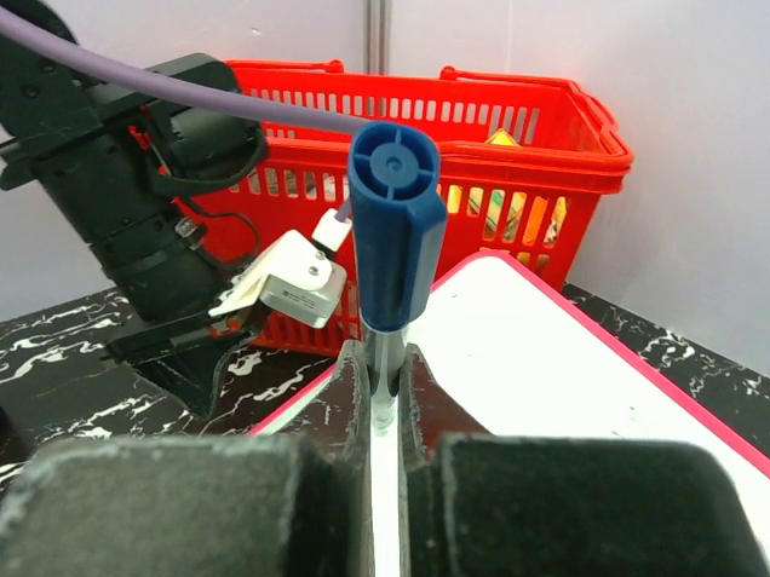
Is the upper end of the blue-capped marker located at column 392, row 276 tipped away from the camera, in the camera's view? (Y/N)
N
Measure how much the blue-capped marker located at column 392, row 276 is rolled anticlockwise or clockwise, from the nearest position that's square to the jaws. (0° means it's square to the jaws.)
Clockwise by 3 degrees.
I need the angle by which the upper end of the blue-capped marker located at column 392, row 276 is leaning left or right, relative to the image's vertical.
Right by 5 degrees.
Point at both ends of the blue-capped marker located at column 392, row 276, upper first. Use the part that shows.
column 406, row 123 and column 378, row 426
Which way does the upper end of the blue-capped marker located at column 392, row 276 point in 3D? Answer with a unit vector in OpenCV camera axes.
[0.04, -0.50, -0.87]
